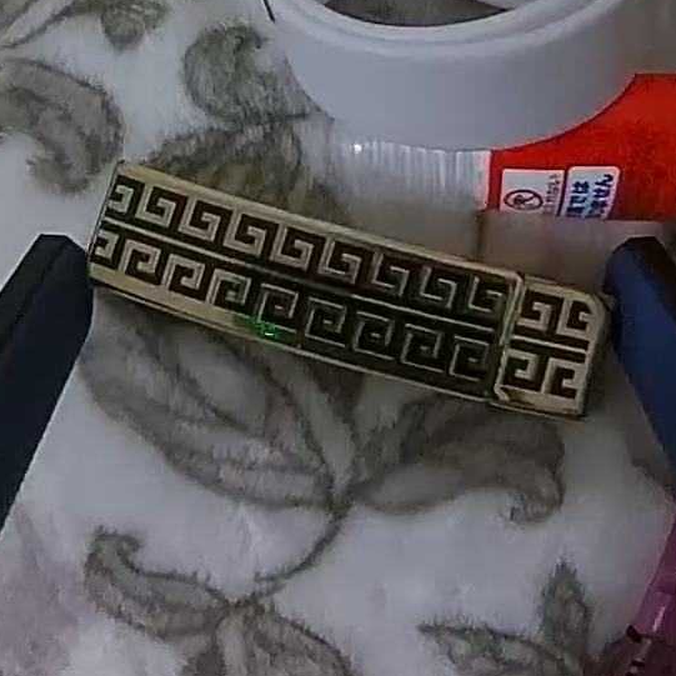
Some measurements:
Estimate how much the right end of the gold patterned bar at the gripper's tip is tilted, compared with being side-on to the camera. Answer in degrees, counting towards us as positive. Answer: 2
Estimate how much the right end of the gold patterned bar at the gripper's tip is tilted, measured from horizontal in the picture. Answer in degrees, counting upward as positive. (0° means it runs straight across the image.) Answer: -16
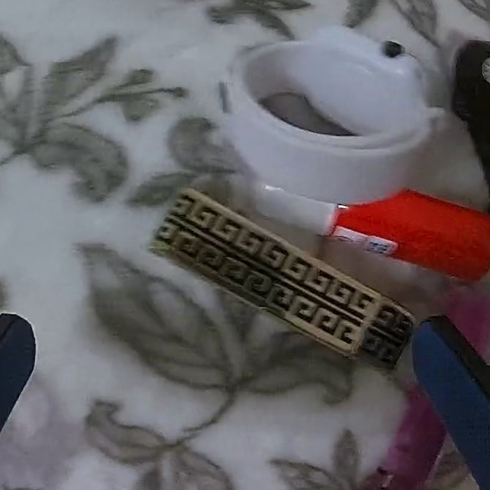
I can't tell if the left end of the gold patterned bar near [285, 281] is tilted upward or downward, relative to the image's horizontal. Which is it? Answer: Upward
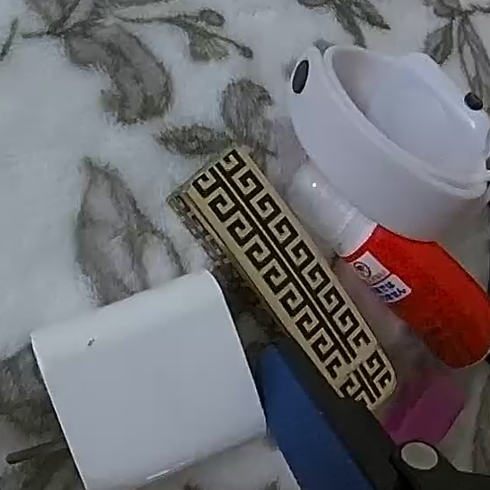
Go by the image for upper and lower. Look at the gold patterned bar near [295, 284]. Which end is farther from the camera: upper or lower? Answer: The lower end
